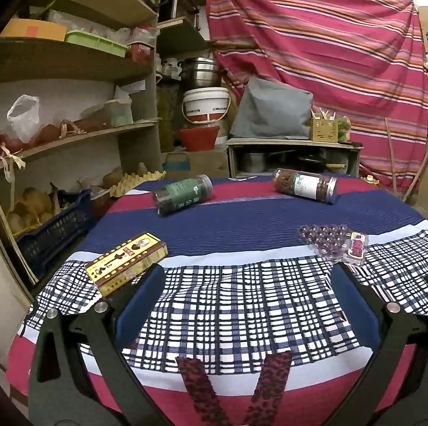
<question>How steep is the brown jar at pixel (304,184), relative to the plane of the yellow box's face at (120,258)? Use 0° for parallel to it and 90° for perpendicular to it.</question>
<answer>2 degrees</answer>
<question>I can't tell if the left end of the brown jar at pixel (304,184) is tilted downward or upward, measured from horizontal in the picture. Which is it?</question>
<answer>upward</answer>
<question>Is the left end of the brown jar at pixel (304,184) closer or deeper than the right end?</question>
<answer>deeper</answer>
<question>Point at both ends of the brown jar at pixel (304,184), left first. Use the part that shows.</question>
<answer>(272,178) and (337,192)</answer>
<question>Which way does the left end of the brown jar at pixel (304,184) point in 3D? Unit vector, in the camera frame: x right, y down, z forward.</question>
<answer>x=-0.67, y=-0.26, z=0.69</answer>
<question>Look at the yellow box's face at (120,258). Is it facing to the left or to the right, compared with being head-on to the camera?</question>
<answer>to the left</answer>
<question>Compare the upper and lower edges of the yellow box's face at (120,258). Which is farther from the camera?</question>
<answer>the upper edge</answer>
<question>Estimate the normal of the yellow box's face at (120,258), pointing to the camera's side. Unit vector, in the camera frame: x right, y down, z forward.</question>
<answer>x=-0.07, y=-0.89, z=-0.45</answer>
